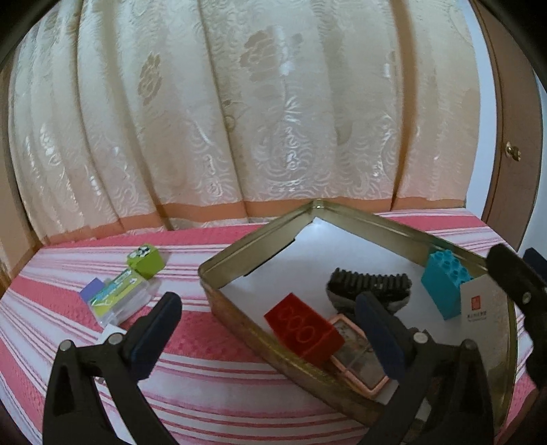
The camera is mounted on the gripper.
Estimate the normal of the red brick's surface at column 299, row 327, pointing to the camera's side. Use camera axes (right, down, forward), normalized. x=-0.54, y=-0.78, z=-0.31
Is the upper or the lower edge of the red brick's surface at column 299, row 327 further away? upper
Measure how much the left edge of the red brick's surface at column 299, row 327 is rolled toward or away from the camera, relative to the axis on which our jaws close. 34 degrees away
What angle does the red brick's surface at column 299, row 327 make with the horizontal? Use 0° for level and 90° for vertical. 30 degrees
